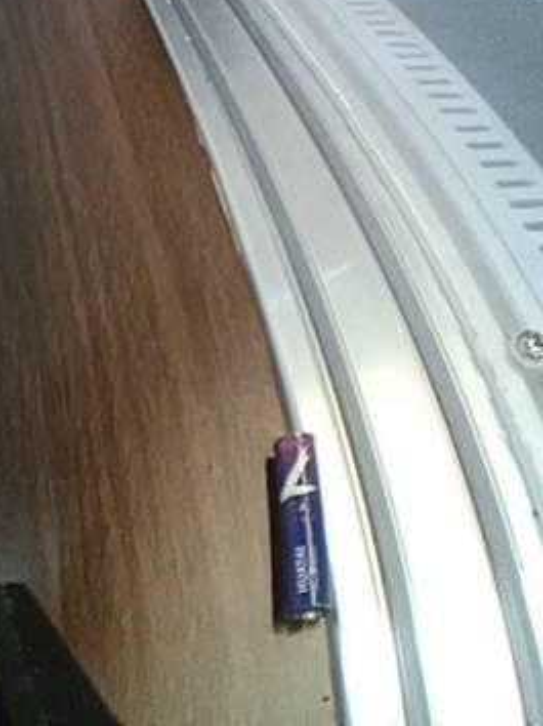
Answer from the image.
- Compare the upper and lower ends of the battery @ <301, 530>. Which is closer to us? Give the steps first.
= Ends: lower <304, 626>; upper <292, 435>
Axis, upper to lower (right, down, forward): [0.12, 0.80, -0.58]
Result: Lower.
